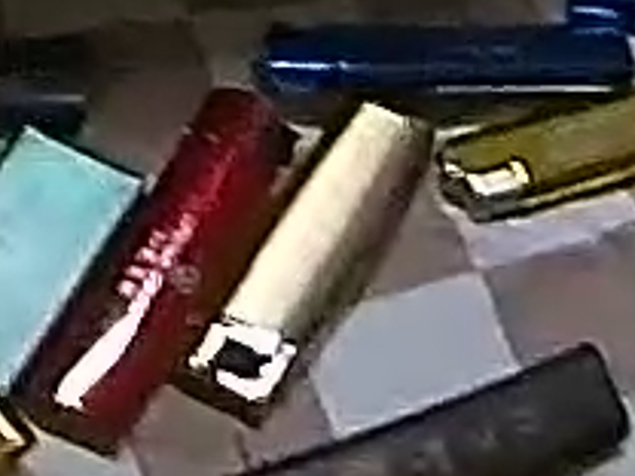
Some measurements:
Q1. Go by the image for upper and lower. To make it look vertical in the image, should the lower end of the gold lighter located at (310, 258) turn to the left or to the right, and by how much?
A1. turn it 31° to the right

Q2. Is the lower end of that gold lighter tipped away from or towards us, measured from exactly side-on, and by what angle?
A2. 23° towards us

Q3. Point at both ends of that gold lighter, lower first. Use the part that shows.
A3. (218, 405) and (397, 108)

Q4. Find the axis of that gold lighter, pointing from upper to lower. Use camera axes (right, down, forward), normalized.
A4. (-0.43, 0.81, -0.40)

